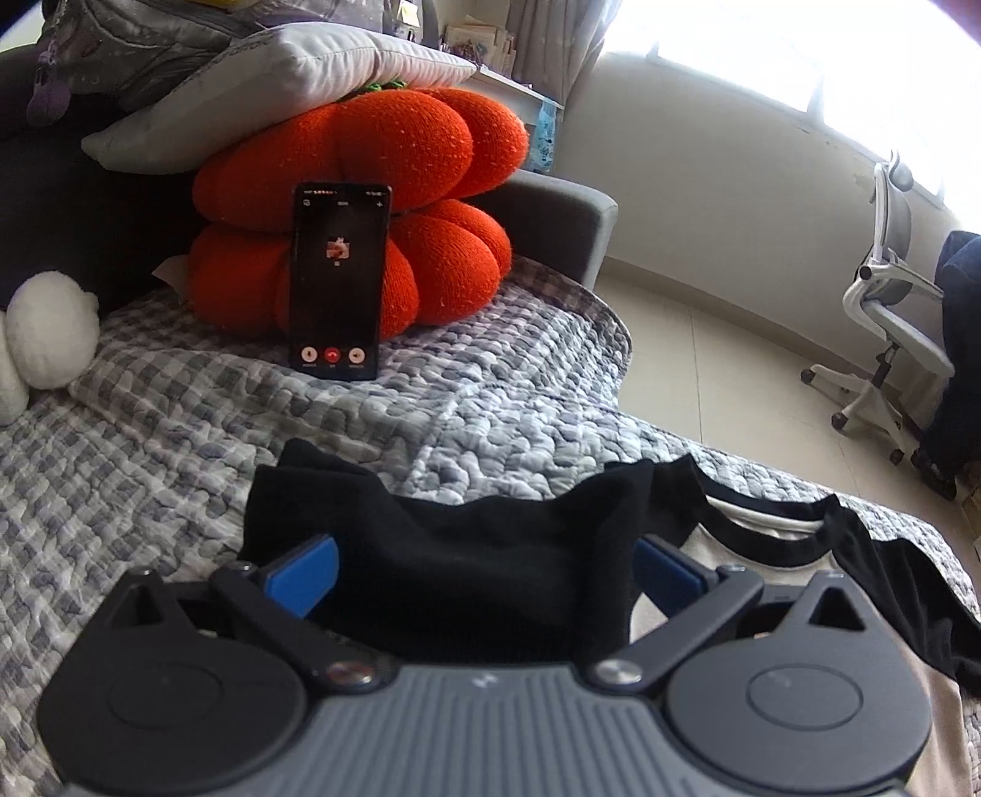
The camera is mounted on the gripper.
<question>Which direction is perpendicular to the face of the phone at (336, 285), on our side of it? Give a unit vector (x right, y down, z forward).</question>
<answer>[0.22, 0.38, -0.90]</answer>
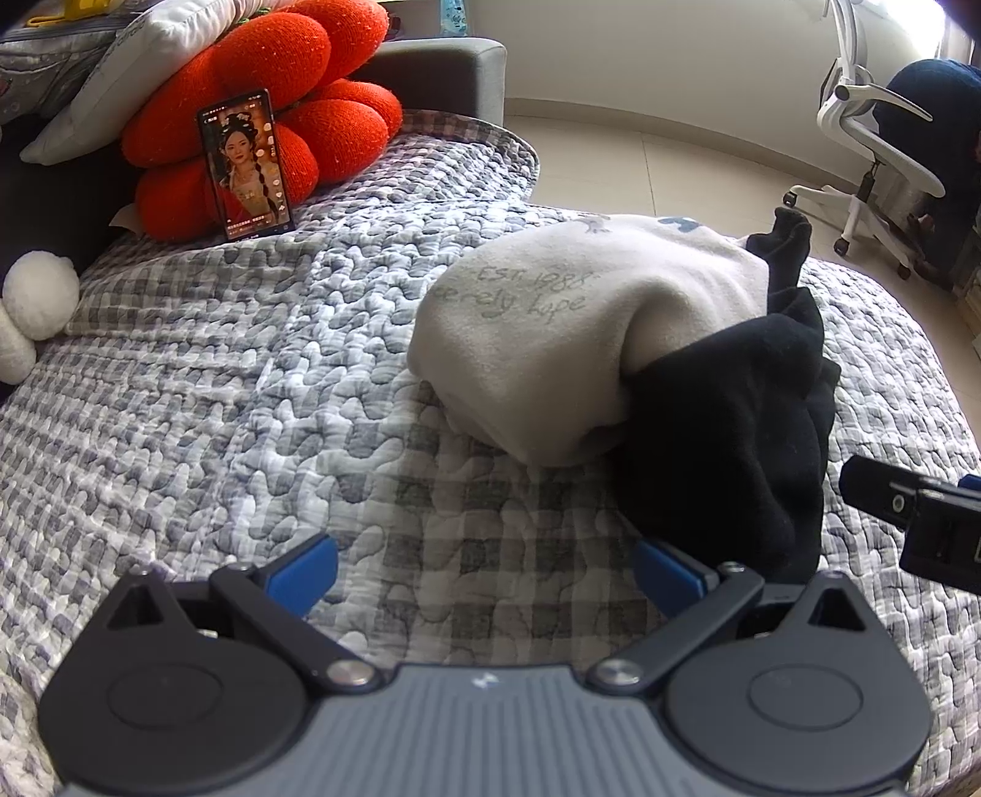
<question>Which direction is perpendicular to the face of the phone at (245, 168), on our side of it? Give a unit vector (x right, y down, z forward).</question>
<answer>[0.30, 0.56, -0.77]</answer>
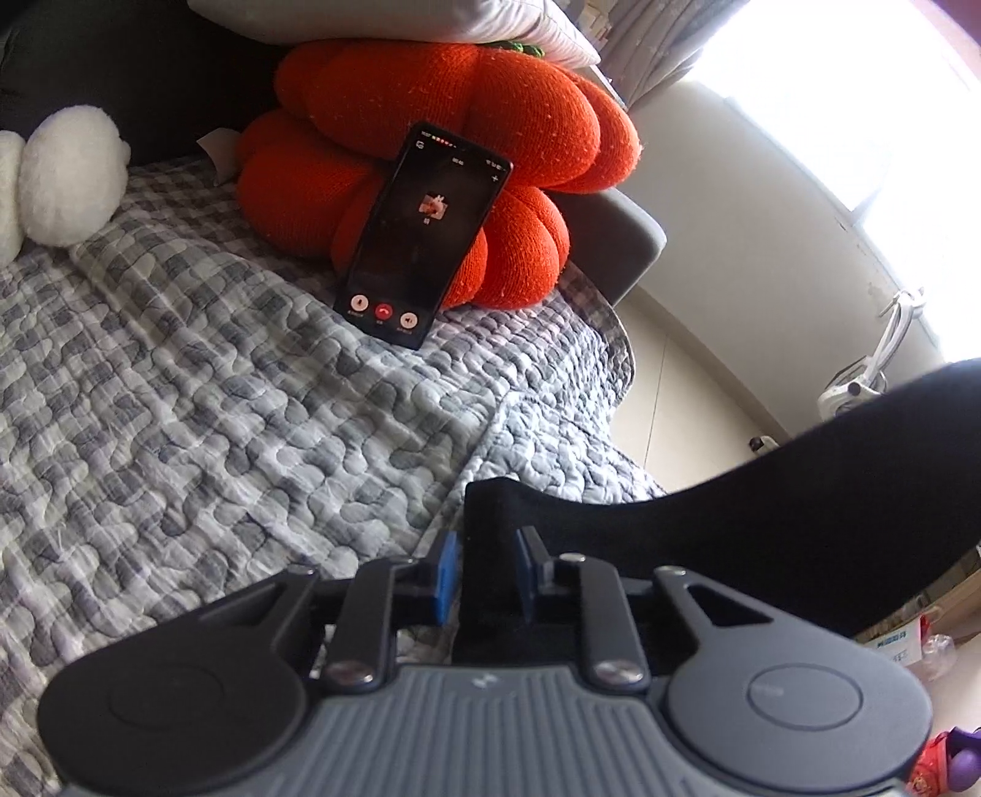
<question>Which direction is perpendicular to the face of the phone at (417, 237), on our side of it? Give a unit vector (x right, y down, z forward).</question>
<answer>[0.17, 0.54, -0.82]</answer>
